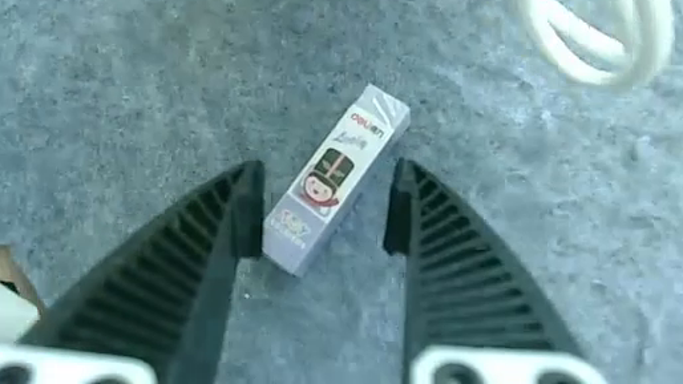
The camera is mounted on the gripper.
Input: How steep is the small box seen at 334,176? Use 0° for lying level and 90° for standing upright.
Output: 1 degree.
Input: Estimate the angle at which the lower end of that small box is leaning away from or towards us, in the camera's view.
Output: 7 degrees towards us.
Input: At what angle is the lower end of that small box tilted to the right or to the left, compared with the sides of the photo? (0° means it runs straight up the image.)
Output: 36 degrees to the left.
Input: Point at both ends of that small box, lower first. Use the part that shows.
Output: 272,262 and 392,95
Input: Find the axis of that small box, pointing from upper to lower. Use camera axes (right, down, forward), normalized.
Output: x=-0.59, y=0.80, z=-0.10
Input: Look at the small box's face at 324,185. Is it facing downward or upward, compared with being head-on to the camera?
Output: Upward.
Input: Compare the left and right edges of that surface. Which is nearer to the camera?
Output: The right edge.
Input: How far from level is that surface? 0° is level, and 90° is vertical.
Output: 1 degree.
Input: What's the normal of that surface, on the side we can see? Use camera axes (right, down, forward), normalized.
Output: x=-0.13, y=-0.21, z=-0.97
